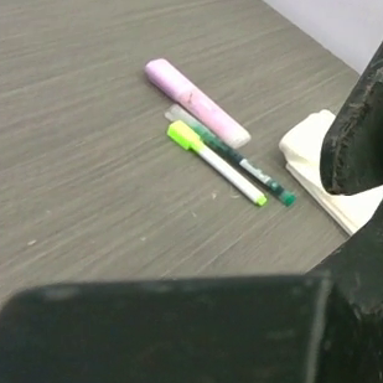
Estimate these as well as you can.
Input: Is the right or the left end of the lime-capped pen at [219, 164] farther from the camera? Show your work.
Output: Ends: right [265, 203]; left [170, 124]
Axis, left to right (right, down, forward): x=0.69, y=0.64, z=-0.34
Result: The left end.
